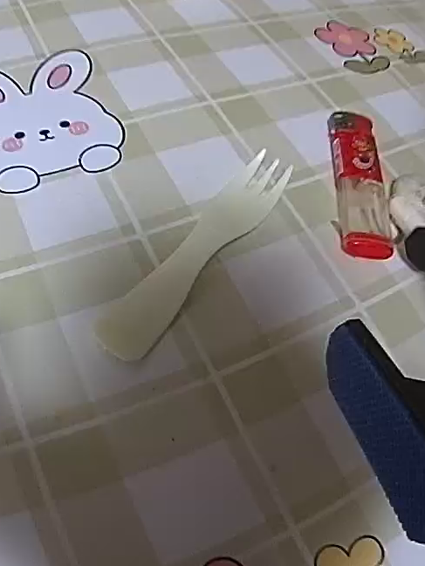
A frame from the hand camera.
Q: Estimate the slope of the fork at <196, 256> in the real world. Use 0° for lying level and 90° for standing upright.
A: 0°
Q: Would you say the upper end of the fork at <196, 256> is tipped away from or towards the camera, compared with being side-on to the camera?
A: away
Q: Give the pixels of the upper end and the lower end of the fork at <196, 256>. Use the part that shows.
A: <281, 158> and <107, 350>
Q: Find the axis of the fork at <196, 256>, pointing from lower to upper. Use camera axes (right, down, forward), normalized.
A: x=0.55, y=-0.65, z=0.52
